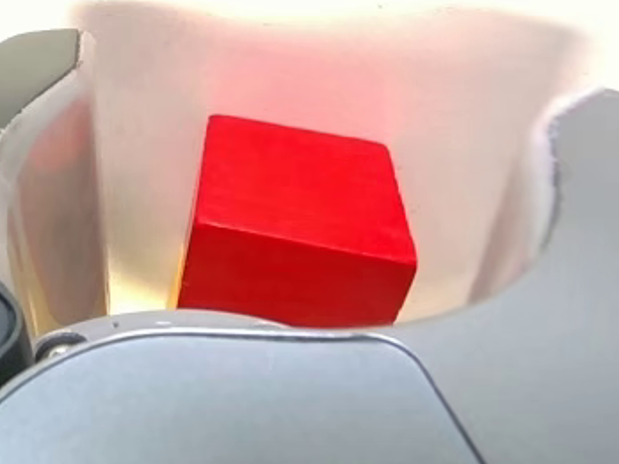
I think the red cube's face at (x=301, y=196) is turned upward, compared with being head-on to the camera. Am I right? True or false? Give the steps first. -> Normal (right, down, forward): x=0.25, y=-0.74, z=-0.62
Result: true
